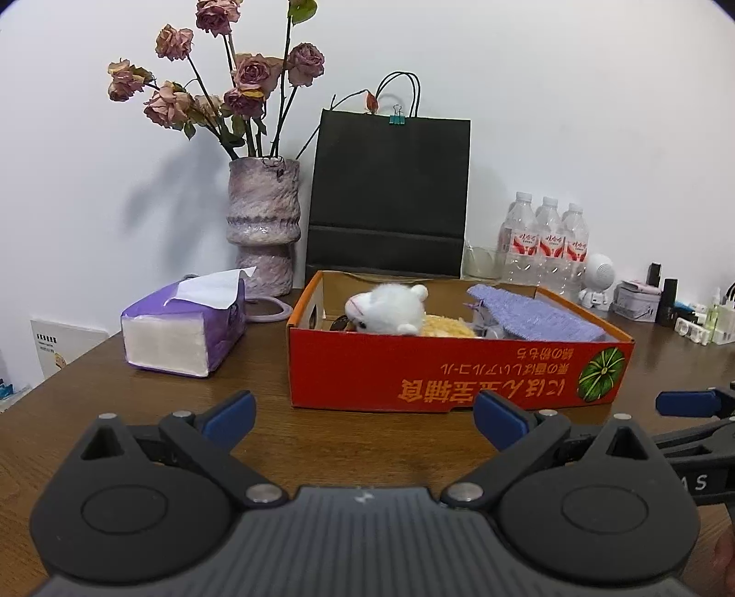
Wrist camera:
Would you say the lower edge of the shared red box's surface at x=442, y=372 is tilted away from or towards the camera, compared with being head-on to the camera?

away from the camera

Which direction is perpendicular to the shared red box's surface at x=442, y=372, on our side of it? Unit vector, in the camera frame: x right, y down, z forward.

x=0.02, y=0.32, z=-0.95

